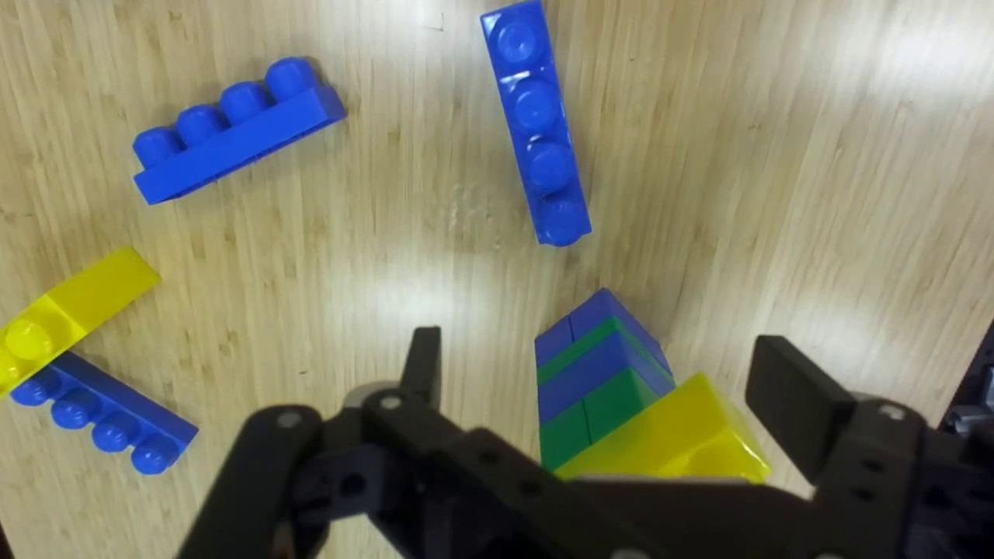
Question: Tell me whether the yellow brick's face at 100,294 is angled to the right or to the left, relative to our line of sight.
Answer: to the right

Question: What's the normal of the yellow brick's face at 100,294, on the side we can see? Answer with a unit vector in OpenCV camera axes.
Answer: (0.84, -0.48, -0.25)

